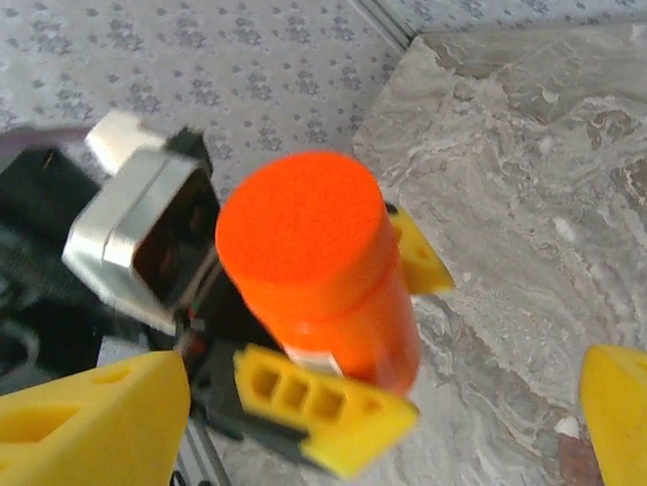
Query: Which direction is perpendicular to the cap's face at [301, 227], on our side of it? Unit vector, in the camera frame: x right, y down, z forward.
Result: [-0.19, -0.53, -0.82]
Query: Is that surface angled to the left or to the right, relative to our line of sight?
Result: Left
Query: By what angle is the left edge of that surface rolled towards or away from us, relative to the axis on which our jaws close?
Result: 5° away
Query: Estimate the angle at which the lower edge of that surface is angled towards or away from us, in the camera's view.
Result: 35° towards
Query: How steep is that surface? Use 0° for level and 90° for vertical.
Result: 34°
